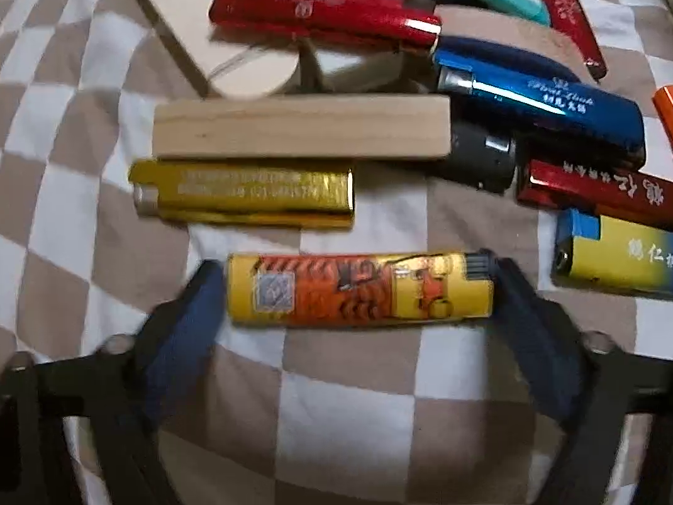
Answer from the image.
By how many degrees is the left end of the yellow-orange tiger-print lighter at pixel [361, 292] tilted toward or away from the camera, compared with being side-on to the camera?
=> Away from the camera by 2°
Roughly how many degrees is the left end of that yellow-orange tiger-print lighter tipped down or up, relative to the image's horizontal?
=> Down by 2°
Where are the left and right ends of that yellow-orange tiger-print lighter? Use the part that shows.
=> [225, 290] and [497, 283]
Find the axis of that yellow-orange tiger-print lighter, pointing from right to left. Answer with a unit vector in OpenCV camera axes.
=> [-1.00, 0.02, 0.09]
